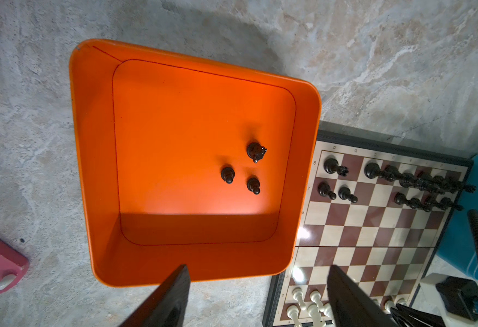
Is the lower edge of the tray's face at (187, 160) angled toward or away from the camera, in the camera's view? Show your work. Normal (right, down, forward): (0.13, 0.25, -0.96)
Result: Away.
